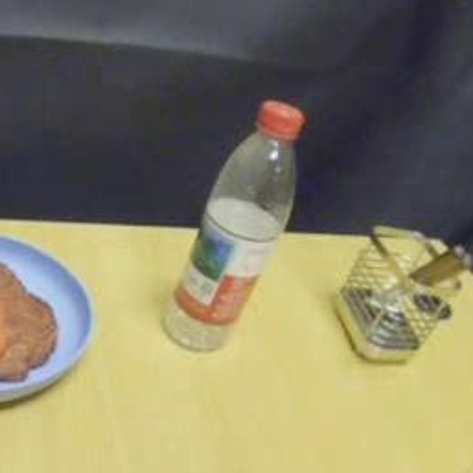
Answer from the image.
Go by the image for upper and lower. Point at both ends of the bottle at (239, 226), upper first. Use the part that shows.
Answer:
(280, 102) and (184, 347)
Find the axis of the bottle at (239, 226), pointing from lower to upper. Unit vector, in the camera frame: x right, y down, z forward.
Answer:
[0.33, -0.88, -0.35]
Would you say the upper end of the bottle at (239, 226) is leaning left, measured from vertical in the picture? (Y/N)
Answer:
N
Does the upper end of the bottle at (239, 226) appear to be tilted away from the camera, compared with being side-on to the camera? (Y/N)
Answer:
N
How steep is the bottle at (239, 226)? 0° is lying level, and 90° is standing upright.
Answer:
84°
